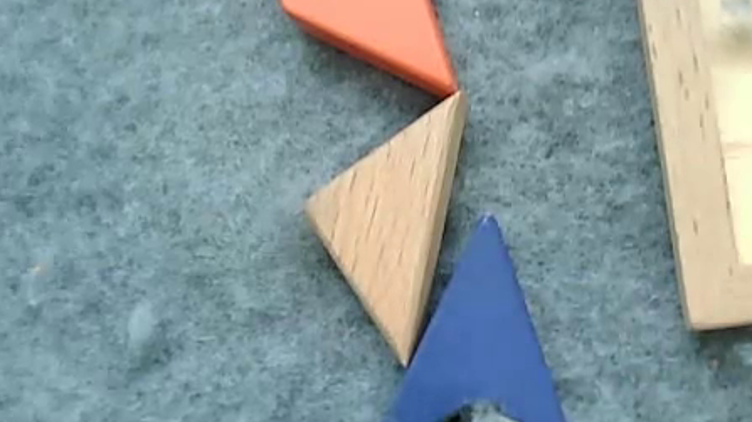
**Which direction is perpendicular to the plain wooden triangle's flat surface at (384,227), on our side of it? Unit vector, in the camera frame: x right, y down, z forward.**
[-0.30, -0.18, -0.94]

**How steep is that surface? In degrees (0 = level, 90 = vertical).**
1 degree

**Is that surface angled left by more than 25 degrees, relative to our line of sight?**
No

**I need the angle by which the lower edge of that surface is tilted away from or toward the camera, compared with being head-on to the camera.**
10 degrees toward

